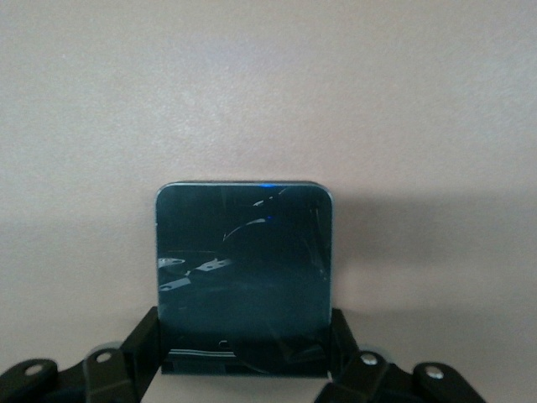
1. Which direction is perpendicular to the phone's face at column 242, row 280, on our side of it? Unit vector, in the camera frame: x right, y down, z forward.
(-0.03, 0.06, -1.00)
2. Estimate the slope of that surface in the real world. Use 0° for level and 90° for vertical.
2 degrees
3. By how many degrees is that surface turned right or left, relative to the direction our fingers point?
left by 2 degrees
